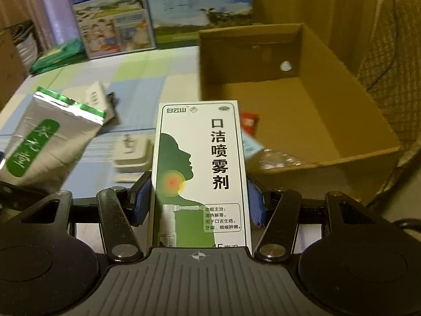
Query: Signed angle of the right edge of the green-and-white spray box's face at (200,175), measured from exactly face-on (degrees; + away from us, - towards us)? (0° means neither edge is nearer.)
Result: -2
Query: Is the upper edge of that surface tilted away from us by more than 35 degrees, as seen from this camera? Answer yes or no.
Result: No
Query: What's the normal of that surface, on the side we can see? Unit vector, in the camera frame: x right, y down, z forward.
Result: x=0.00, y=-0.46, z=-0.89
